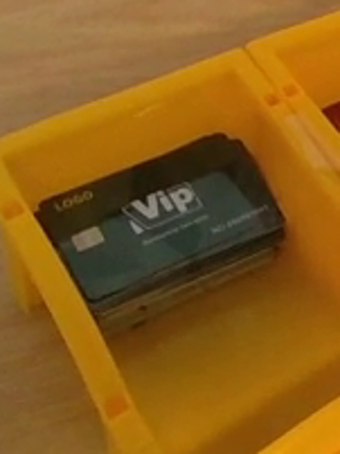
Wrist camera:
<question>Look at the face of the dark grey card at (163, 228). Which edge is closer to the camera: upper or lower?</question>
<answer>The lower edge.</answer>
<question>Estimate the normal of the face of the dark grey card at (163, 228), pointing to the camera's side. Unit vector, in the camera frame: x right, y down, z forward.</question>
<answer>x=0.01, y=-0.48, z=-0.88</answer>
